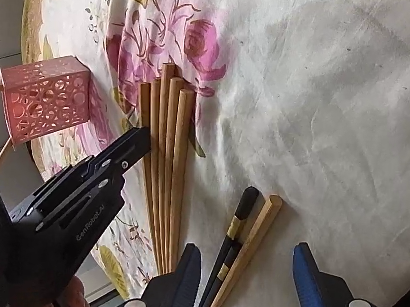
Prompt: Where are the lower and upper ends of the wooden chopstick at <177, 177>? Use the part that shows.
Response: <172, 266> and <187, 89>

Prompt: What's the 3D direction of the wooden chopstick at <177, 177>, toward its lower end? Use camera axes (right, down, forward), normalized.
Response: x=-0.13, y=0.85, z=0.52

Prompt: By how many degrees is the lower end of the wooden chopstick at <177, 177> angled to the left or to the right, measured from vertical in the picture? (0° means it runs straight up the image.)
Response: 5 degrees to the left

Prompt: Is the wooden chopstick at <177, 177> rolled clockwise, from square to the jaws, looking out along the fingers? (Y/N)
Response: Y

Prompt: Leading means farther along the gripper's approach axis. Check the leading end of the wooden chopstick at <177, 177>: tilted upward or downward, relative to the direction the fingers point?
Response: downward

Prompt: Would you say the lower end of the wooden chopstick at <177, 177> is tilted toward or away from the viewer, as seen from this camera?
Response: away from the viewer

